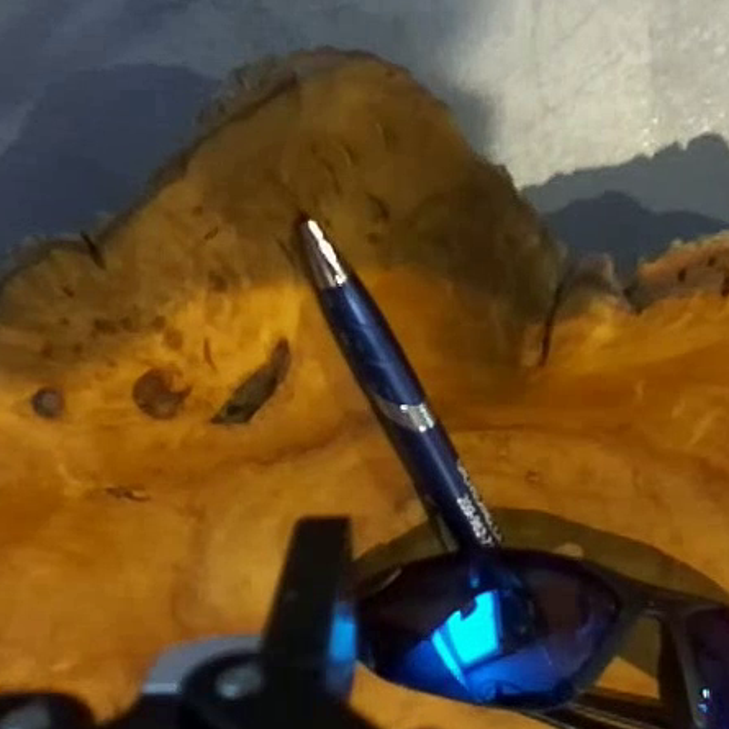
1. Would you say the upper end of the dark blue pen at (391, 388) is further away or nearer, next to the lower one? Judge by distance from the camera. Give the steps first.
Ends: upper (302, 219); lower (479, 555)
Axis, lower to upper (right, down, forward): (-0.42, -0.79, -0.45)
Result: Nearer.
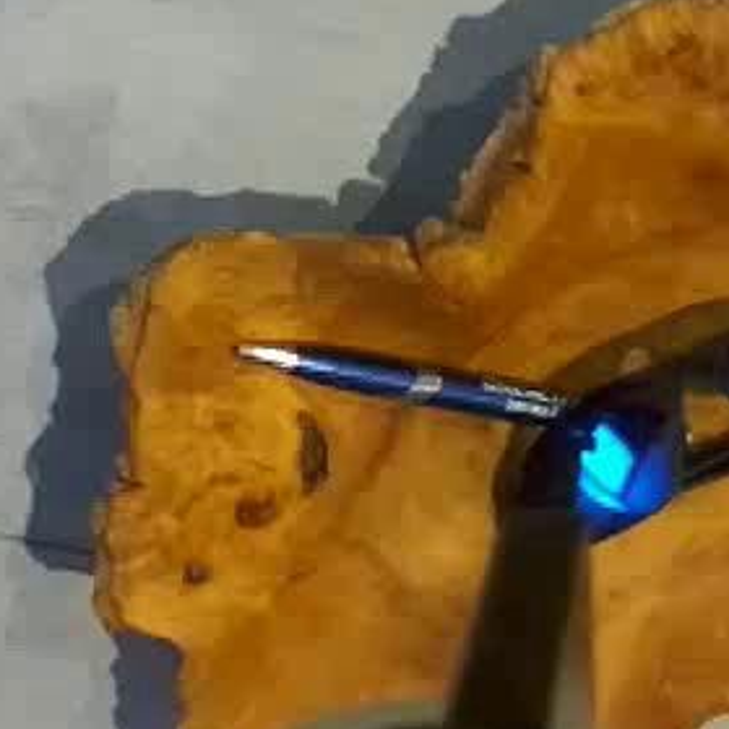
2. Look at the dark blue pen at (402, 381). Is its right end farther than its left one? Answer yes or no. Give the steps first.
Ends: right (564, 411); left (235, 350)
Axis, left to right (right, down, forward): (0.87, 0.17, 0.46)
Result: Yes.
